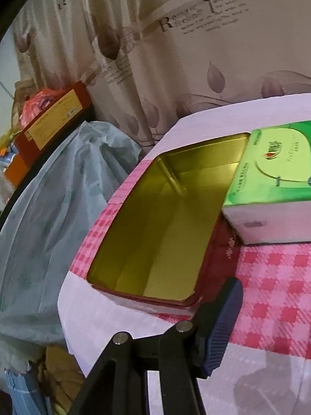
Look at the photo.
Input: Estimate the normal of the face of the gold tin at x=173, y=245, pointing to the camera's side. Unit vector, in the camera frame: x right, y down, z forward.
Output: (-0.57, -0.65, -0.51)
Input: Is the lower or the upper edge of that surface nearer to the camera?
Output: lower
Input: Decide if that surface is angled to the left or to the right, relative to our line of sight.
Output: left
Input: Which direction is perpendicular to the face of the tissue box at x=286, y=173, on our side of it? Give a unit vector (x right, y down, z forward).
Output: (-0.58, -0.62, -0.53)
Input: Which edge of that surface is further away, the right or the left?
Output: left
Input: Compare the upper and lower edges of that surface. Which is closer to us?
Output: lower
